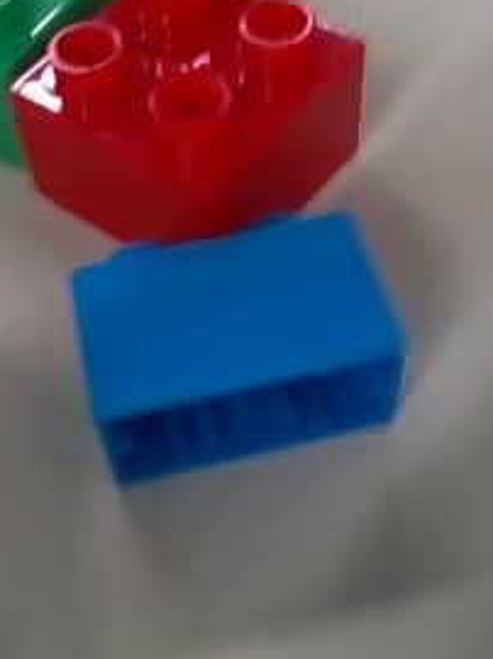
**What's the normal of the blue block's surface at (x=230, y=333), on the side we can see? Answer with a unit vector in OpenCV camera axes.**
(-0.05, -0.56, -0.82)

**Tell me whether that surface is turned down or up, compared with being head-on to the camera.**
up

